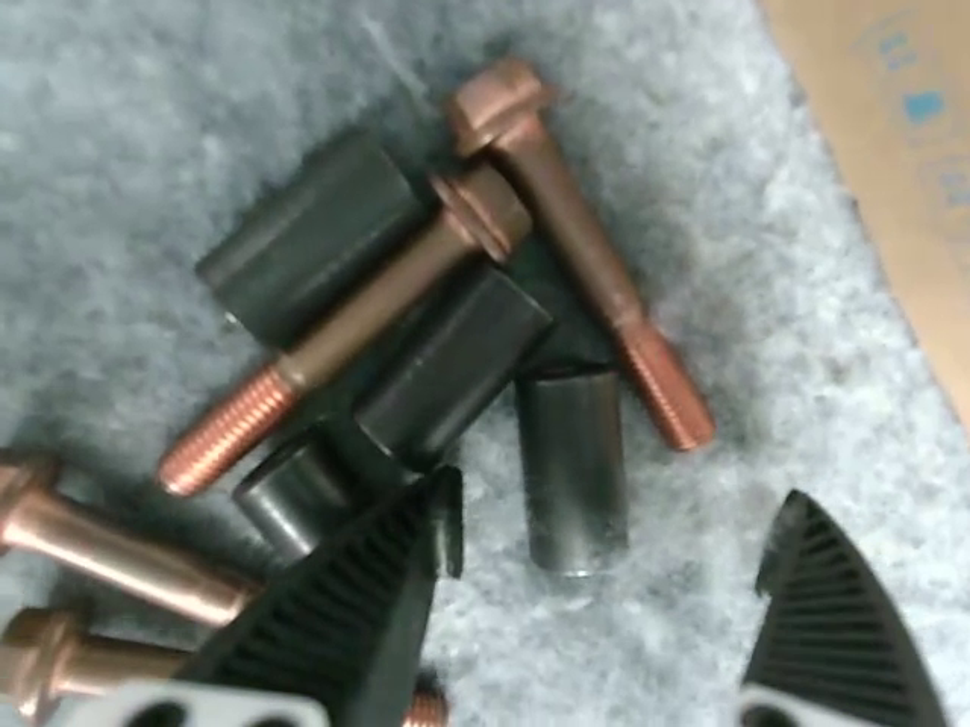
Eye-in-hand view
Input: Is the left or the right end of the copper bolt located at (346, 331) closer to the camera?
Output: the right end
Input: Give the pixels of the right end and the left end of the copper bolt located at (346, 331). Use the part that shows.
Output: (511, 188) and (165, 487)
